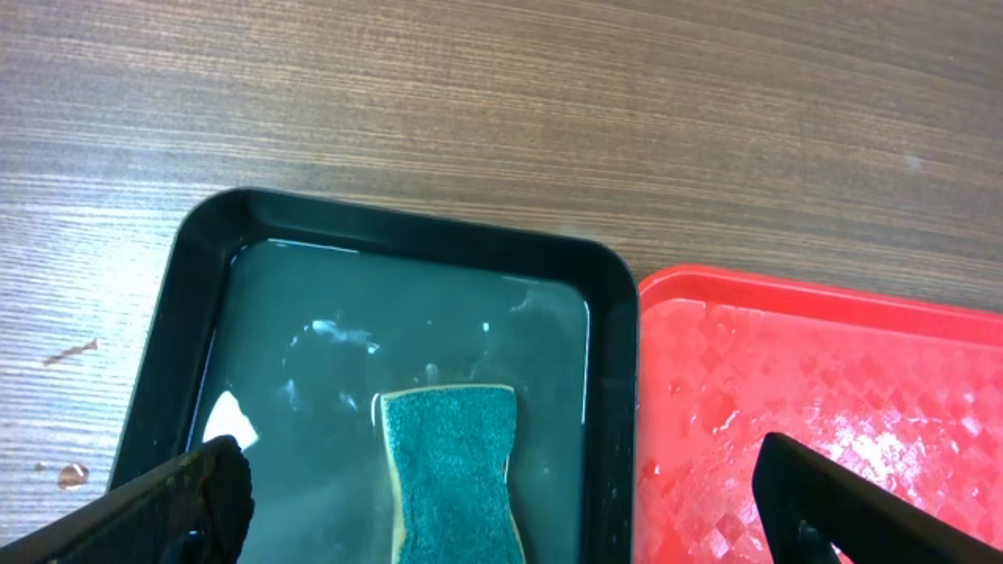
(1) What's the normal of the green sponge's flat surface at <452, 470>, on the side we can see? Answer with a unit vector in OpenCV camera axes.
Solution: x=0.18, y=-0.23, z=-0.96
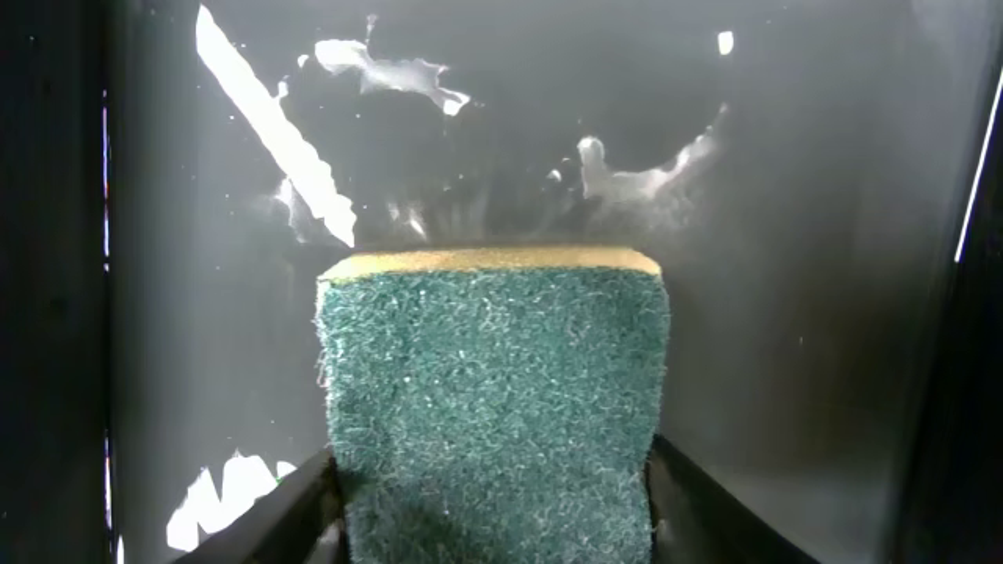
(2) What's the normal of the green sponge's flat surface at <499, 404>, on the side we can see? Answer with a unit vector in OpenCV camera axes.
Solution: x=-0.01, y=0.17, z=-0.98
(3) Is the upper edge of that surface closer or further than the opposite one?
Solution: closer
